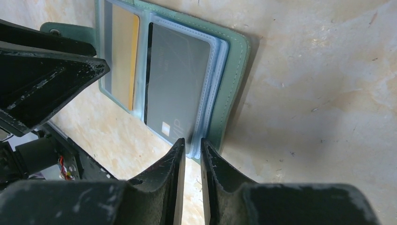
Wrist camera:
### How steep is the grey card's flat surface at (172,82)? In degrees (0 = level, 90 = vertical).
2°

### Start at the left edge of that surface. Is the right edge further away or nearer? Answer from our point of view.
nearer

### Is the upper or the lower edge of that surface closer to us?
upper

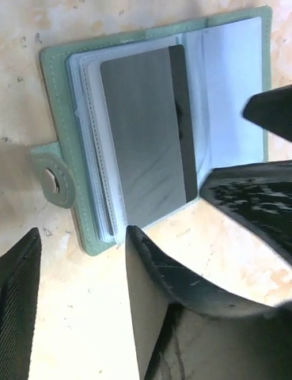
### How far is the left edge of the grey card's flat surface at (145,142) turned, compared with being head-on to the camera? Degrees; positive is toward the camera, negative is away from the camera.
43

